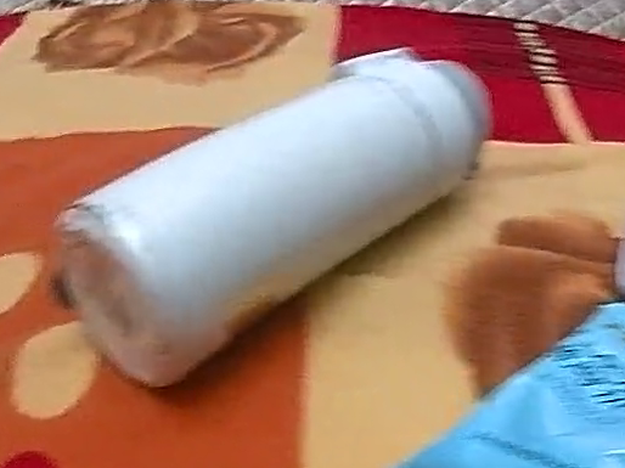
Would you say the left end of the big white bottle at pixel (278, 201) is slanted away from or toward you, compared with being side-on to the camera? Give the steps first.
Ends: left (85, 333); right (484, 89)
Axis, right to left (right, down, forward): (-0.68, 0.45, -0.59)
Result: Toward me
